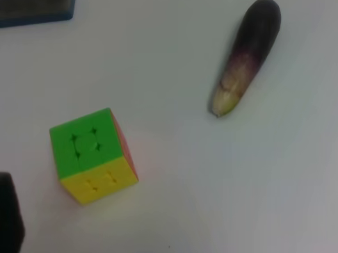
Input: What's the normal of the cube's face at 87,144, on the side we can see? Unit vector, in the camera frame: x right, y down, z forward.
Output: [-0.17, -0.52, -0.84]
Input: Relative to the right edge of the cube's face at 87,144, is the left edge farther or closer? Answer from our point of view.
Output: farther
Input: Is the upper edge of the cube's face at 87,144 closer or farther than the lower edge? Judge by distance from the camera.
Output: farther
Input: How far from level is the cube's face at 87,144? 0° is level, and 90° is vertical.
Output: 1 degree
